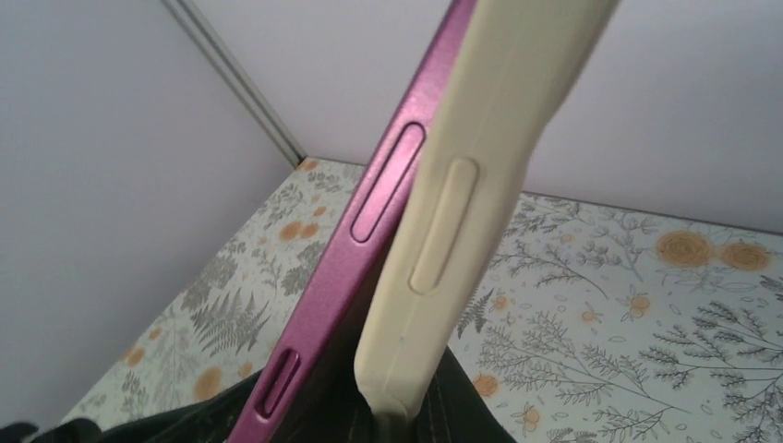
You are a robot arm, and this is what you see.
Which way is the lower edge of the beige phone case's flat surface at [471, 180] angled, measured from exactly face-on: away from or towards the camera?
Away

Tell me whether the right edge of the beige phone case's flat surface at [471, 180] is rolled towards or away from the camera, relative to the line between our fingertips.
Towards

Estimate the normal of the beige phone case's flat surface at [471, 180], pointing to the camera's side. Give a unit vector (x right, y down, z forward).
x=-0.21, y=0.35, z=-0.91

